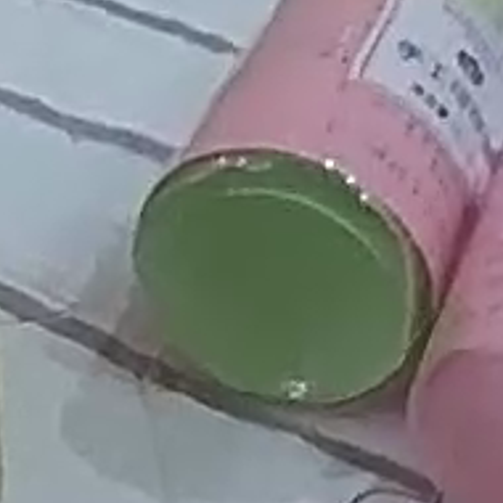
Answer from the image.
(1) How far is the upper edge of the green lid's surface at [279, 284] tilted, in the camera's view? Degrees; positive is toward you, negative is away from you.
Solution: 34
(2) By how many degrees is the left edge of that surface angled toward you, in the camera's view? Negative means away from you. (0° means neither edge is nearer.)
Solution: -21
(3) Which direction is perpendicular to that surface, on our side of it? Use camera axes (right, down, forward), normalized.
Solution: x=-0.32, y=0.51, z=-0.80
